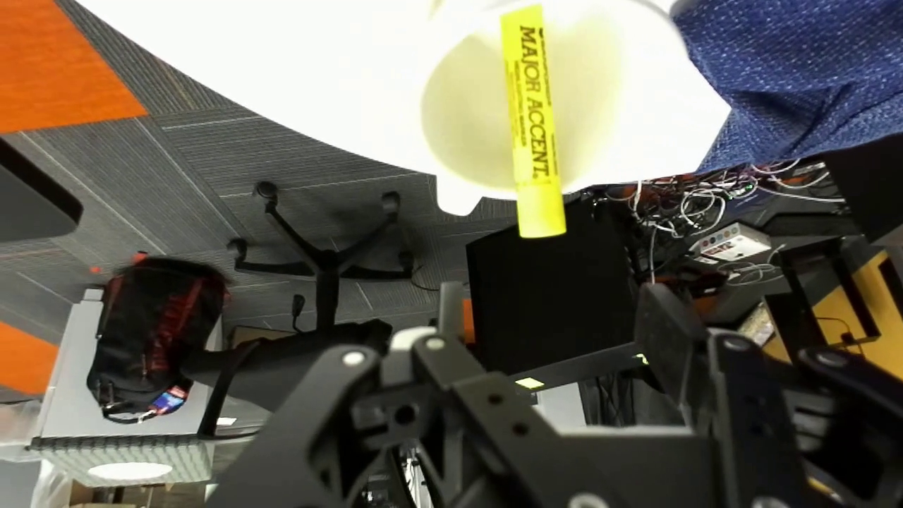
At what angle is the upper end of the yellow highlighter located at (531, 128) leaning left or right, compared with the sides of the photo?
left by 7°
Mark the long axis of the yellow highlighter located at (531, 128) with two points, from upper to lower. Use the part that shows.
(517, 9) and (544, 237)
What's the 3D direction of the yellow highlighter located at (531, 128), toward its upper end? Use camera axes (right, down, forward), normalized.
(-0.15, -0.97, -0.17)
